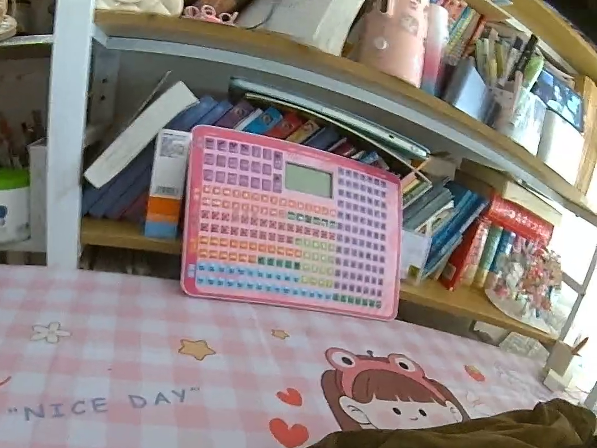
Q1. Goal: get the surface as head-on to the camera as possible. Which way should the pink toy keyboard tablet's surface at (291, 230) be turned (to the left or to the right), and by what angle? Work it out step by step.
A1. Normal (right, down, forward): x=0.45, y=-0.15, z=-0.88
Result: Turn it to the left by 26 deg.

